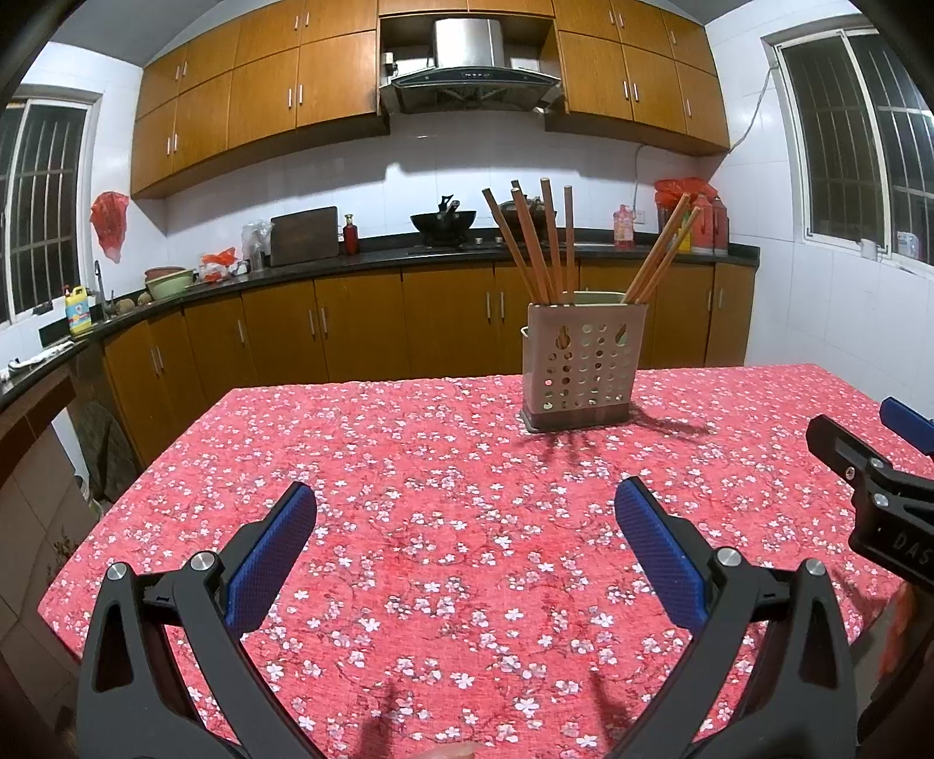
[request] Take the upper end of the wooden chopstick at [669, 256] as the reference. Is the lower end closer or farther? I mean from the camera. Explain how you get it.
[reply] Ends: lower [639, 305]; upper [697, 207]
Axis, upper to lower (right, down, forward): (-0.30, 0.68, 0.67)
Result: Farther
